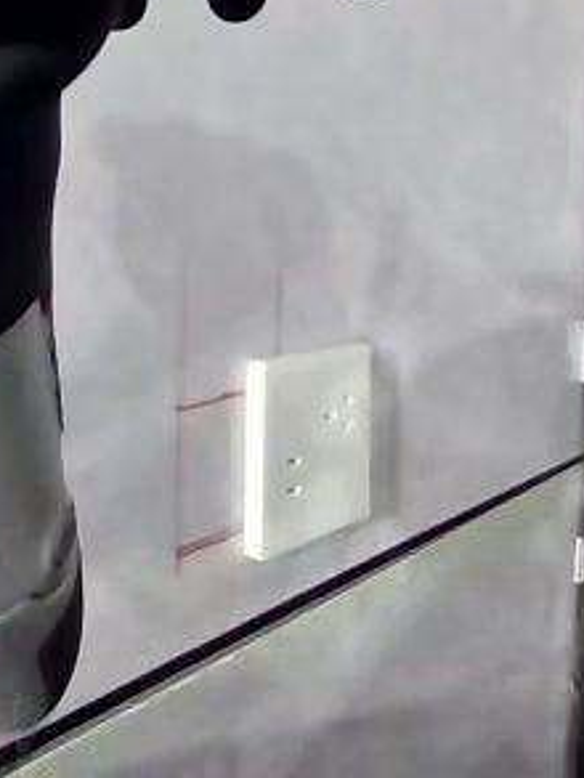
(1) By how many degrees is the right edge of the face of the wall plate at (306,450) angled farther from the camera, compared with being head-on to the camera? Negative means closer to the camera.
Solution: 54
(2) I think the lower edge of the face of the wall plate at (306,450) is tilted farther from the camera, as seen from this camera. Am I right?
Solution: yes
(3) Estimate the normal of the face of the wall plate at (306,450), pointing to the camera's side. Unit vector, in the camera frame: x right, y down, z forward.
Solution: x=0.79, y=0.15, z=-0.60
